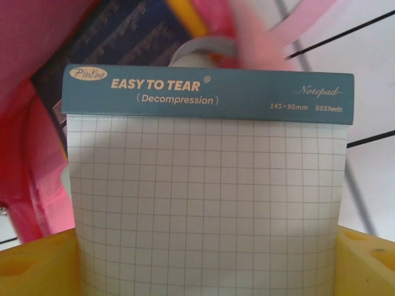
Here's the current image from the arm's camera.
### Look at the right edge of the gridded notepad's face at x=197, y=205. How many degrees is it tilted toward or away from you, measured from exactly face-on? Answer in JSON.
{"direction": "toward", "degrees": 3}

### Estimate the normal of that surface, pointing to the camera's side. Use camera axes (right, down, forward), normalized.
(-0.04, -0.04, -1.00)

